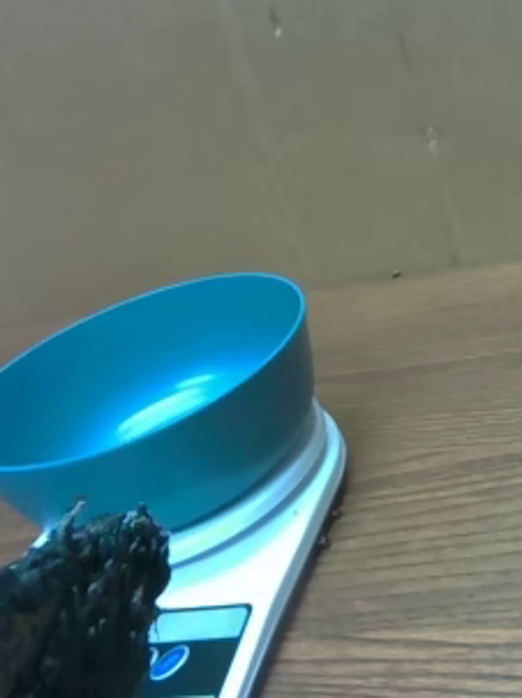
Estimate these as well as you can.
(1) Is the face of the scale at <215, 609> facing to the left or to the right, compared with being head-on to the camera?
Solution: To the left.
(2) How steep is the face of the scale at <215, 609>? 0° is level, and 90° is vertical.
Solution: 5°.
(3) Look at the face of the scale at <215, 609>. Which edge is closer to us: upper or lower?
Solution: The lower edge.
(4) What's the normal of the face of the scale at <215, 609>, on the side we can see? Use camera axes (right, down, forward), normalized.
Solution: [-0.35, -0.80, -0.49]
